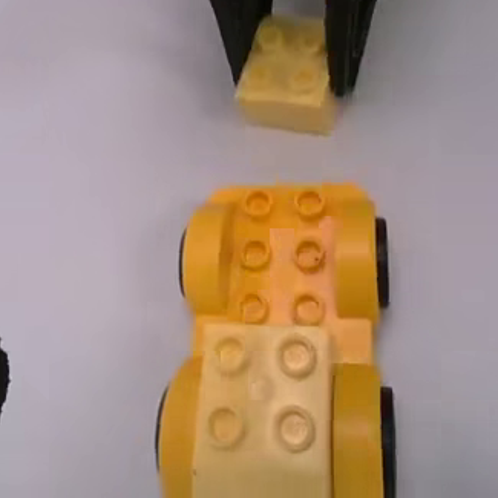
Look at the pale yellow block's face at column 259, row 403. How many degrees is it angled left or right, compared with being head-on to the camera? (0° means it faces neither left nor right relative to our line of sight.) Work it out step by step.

Normal (right, down, forward): [-0.22, -0.23, -0.95]
Result: 12° left

